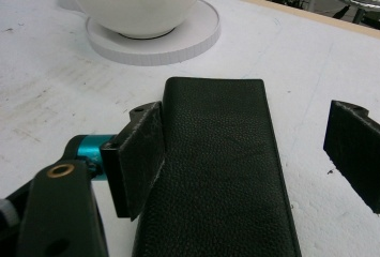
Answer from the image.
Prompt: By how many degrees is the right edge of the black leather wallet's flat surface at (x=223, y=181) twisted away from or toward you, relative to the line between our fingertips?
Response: away by 3°

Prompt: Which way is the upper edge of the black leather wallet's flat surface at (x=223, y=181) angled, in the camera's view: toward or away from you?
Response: away

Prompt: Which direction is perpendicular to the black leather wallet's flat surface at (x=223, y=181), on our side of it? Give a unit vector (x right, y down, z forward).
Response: [-0.07, -0.63, -0.77]

